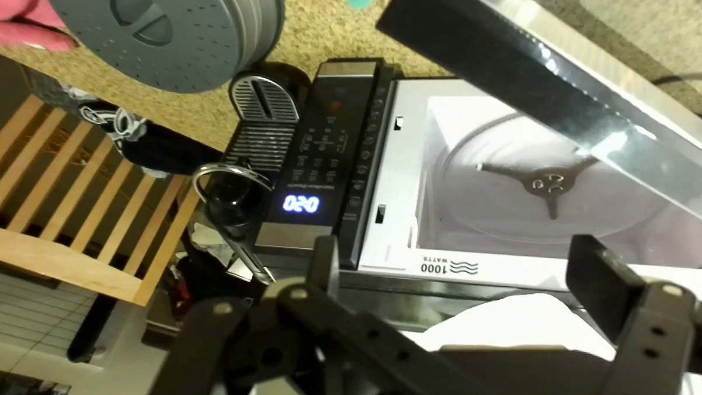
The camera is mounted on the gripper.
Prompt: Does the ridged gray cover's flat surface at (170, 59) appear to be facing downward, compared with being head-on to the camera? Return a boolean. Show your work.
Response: Normal (right, down, forward): x=-0.20, y=0.81, z=-0.55
Result: true

